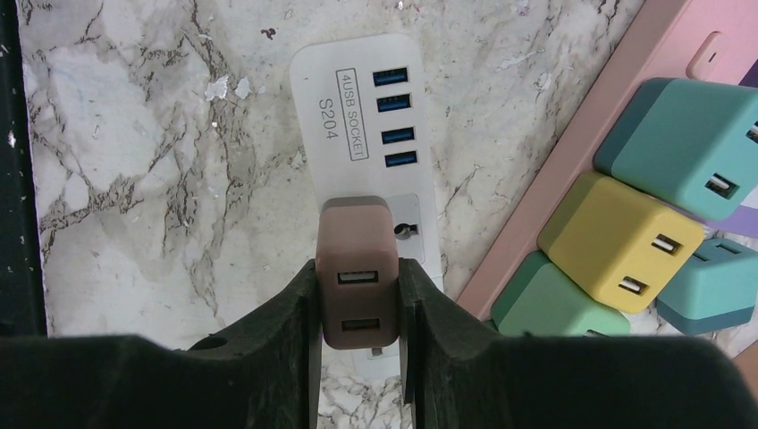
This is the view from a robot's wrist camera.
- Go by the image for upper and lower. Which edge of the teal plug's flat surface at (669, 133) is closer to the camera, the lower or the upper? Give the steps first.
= Normal (right, down, forward): (-0.89, -0.34, -0.31)
Result: Lower.
